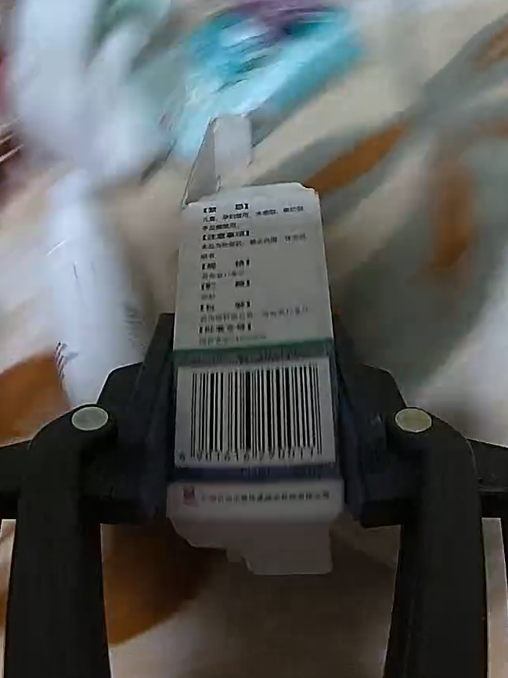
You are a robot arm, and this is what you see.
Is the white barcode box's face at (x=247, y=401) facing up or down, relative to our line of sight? up
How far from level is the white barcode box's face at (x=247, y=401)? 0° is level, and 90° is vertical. 14 deg
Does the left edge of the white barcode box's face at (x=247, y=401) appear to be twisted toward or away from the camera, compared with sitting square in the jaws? away
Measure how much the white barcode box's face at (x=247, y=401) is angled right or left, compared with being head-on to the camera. 10 deg left
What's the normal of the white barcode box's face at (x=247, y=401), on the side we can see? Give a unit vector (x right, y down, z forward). [-0.15, -0.33, -0.93]
